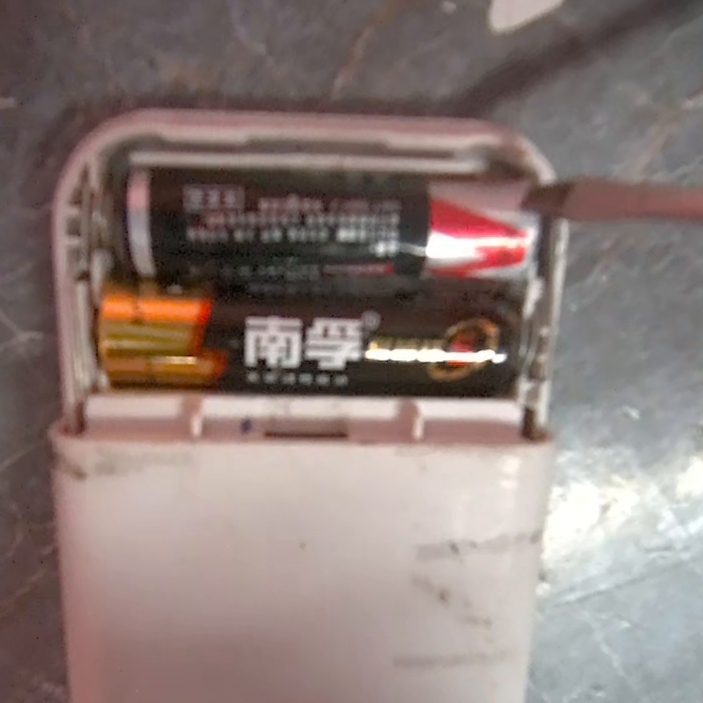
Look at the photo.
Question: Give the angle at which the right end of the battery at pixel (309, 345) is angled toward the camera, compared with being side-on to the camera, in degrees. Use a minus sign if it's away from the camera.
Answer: -3

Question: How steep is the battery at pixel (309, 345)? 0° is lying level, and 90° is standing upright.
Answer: 1°

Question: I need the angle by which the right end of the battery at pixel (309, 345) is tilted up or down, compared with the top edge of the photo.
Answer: 0°

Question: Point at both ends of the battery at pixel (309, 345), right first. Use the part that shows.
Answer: (524, 347) and (97, 343)

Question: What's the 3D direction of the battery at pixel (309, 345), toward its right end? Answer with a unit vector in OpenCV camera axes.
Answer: [0.99, 0.01, 0.10]

